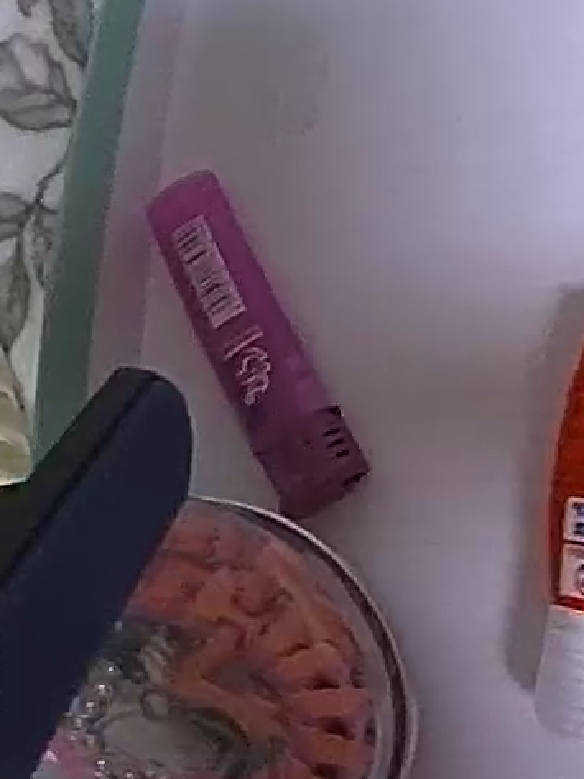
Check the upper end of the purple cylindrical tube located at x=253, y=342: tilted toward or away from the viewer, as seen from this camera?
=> away
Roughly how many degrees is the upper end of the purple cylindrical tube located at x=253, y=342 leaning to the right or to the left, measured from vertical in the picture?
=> left by 27°
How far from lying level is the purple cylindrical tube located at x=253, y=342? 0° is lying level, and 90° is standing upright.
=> 1°
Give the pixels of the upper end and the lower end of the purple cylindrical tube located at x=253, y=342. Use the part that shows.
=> x=176, y=181 and x=337, y=500
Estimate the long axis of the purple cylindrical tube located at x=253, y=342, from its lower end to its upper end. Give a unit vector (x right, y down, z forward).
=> x=-0.43, y=-0.82, z=0.38
